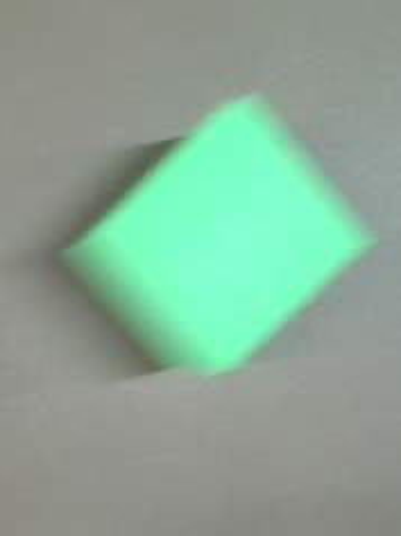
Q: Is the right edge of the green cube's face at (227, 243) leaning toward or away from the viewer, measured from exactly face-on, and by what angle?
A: away by 17°
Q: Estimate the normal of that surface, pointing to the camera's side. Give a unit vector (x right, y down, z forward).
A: (0.27, -0.06, -0.96)
